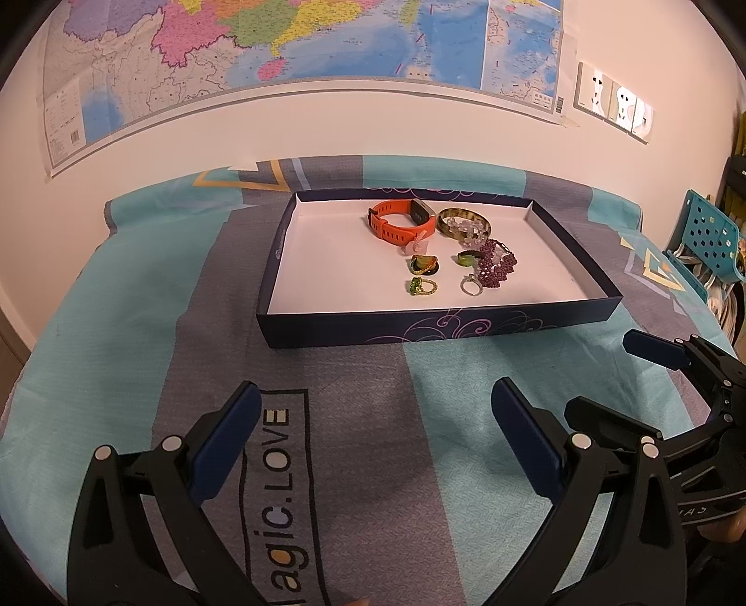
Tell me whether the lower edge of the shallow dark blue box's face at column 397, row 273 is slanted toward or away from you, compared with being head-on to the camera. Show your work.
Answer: Normal (right, down, forward): [0.03, -0.70, -0.72]
Result: Toward me.
